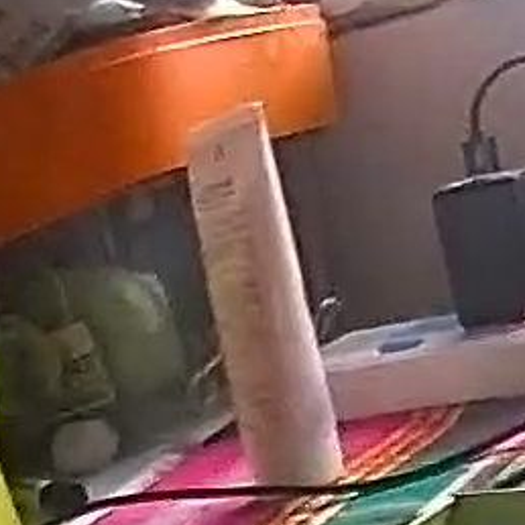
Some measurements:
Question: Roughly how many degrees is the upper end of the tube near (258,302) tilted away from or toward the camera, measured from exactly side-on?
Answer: 2 deg toward the camera

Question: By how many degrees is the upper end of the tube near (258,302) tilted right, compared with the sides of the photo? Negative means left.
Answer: -12

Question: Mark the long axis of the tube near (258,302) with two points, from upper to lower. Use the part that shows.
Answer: (220,112) and (304,494)

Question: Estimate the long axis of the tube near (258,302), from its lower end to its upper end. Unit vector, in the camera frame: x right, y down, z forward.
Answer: (-0.25, -0.97, 0.00)

